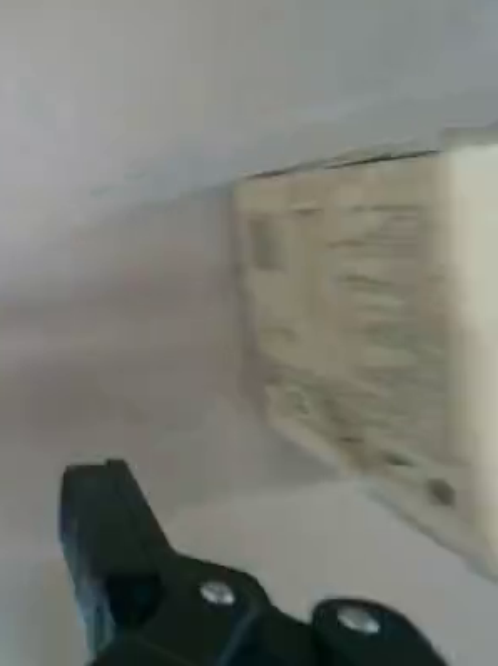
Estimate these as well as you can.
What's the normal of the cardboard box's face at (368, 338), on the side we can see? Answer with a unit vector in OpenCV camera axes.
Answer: (-0.91, 0.19, -0.37)
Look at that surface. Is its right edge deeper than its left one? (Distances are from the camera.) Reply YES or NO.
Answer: NO
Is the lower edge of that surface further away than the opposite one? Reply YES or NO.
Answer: YES
